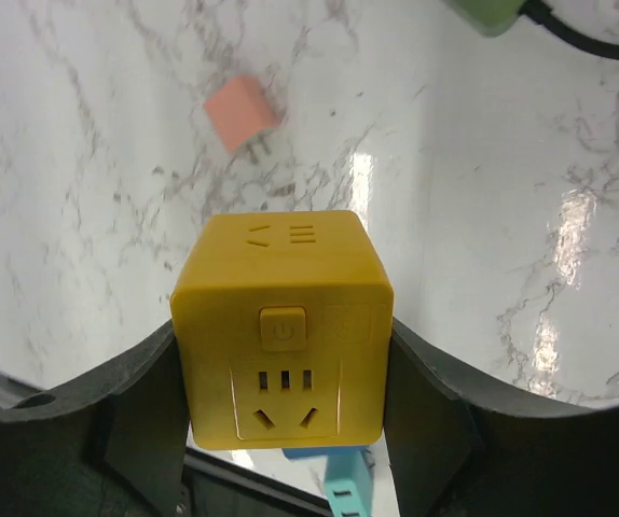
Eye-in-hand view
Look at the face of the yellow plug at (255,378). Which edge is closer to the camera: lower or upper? the upper edge
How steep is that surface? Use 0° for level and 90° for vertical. 26 deg
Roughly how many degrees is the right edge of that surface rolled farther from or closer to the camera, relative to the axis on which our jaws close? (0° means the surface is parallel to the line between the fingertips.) 0 deg
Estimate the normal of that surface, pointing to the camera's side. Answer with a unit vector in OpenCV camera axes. x=0.05, y=0.38, z=-0.92
